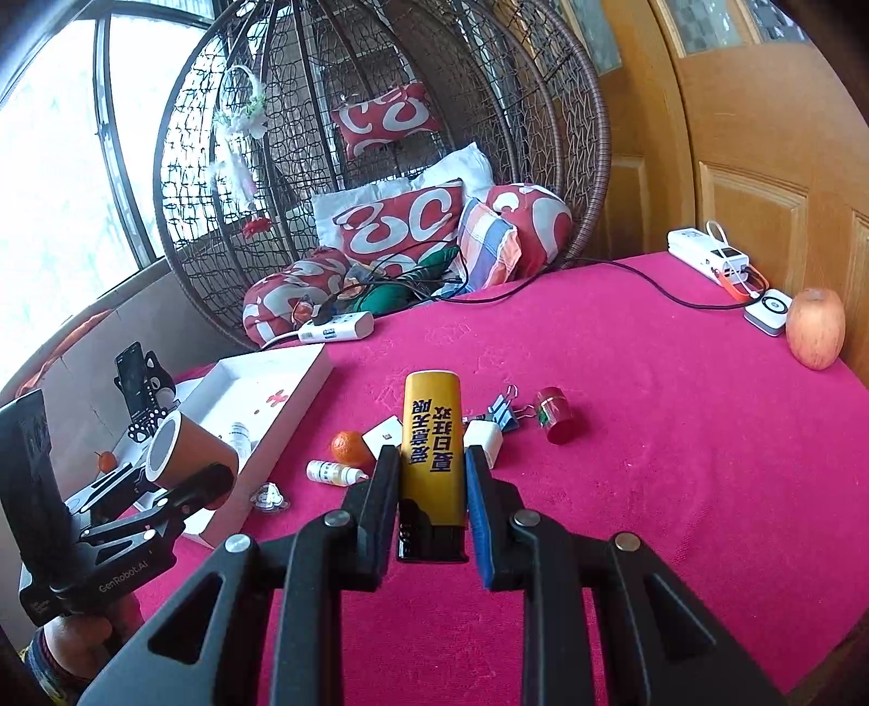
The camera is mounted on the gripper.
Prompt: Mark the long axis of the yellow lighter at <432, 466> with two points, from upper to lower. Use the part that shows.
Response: <433, 370> and <431, 562>

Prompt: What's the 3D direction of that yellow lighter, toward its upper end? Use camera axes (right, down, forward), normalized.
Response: x=0.01, y=-0.75, z=0.66

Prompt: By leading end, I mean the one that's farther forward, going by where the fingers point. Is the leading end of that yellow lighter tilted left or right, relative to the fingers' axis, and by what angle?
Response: 1 degree right

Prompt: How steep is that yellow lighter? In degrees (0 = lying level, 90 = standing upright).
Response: 14 degrees

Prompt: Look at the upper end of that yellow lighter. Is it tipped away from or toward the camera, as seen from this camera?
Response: Away

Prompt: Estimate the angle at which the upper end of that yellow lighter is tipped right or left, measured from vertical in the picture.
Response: 1 degree right

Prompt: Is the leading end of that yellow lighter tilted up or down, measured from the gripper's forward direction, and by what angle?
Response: 36 degrees up

